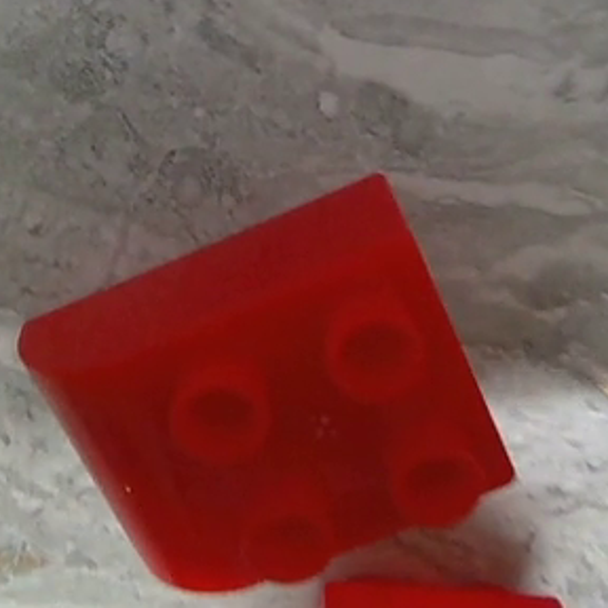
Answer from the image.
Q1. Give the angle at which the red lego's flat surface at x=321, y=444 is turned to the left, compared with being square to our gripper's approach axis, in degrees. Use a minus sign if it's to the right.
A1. -1

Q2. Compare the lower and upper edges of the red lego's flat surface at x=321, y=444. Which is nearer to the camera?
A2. The upper edge

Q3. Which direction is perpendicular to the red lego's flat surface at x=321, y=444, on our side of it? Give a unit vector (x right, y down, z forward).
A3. [0.03, 0.45, -0.89]

